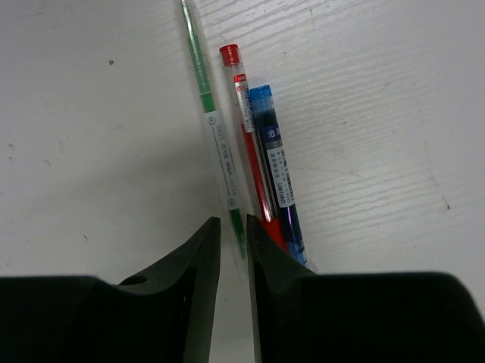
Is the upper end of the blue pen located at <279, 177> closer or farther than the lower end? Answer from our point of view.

closer

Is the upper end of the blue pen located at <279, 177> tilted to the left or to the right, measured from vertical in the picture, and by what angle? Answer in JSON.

{"direction": "left", "degrees": 13}

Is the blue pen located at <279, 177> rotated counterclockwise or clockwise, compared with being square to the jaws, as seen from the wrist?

CCW

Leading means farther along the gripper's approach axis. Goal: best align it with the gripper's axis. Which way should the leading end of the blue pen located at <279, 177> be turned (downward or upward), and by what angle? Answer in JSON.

{"turn": "down", "degrees": 58}

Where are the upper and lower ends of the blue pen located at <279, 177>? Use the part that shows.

<257, 87> and <300, 267>

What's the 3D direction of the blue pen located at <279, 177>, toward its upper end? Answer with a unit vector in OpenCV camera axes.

[-0.26, -0.92, -0.29]

